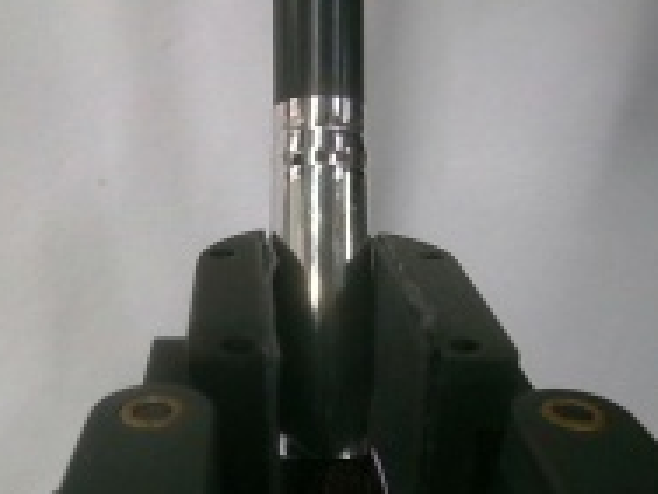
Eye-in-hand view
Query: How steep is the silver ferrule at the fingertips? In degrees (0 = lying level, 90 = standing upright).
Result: 12 degrees
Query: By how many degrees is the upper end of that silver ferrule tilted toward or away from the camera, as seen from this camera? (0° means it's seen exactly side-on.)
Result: away by 2 degrees
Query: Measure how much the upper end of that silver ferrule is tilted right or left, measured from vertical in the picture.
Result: left by 1 degree
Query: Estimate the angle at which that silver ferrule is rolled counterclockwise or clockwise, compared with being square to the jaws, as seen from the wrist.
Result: counterclockwise by 2 degrees
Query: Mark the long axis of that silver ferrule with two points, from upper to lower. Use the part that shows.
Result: [319, 96] and [327, 457]
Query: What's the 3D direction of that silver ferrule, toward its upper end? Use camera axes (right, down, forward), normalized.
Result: [-0.03, -1.00, 0.08]
